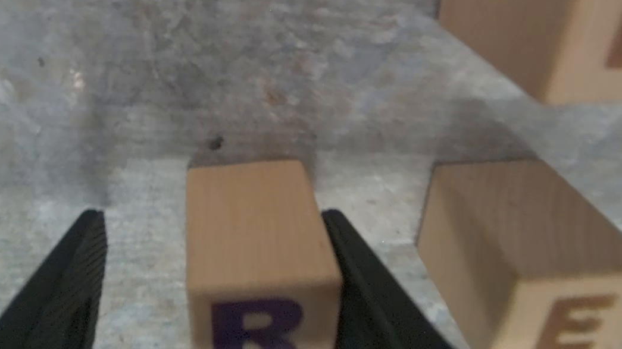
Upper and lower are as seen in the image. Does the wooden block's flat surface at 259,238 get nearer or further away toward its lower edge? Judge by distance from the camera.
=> nearer
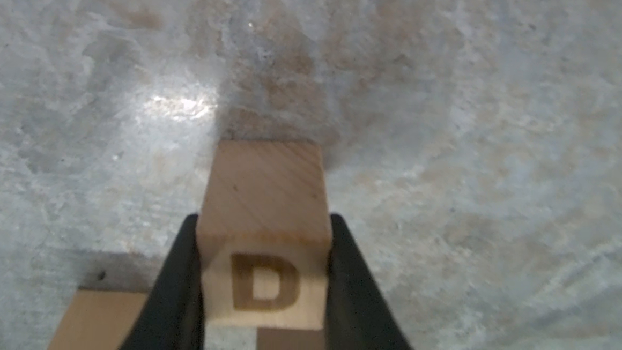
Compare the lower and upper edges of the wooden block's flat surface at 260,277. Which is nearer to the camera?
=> upper
